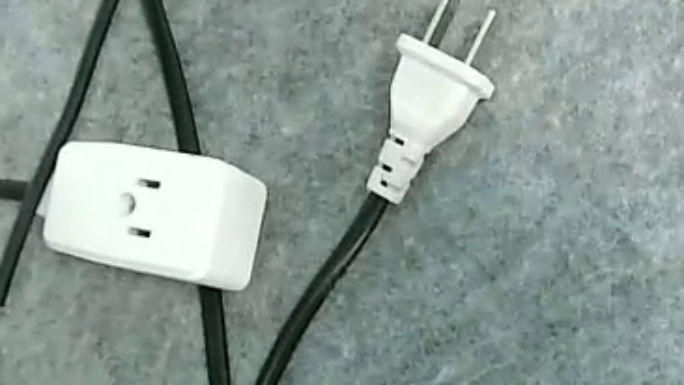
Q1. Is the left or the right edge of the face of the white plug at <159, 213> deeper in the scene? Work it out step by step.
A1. Normal (right, down, forward): x=-0.44, y=-0.28, z=-0.85
Result: Left.

